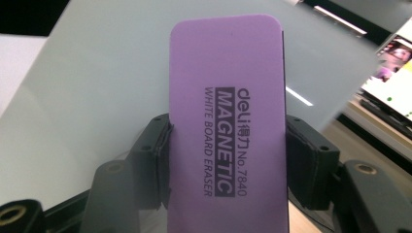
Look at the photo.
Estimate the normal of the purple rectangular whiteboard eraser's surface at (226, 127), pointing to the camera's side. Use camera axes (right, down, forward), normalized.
[-0.17, -0.04, -0.98]
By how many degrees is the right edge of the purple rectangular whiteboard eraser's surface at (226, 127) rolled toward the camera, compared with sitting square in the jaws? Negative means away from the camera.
10
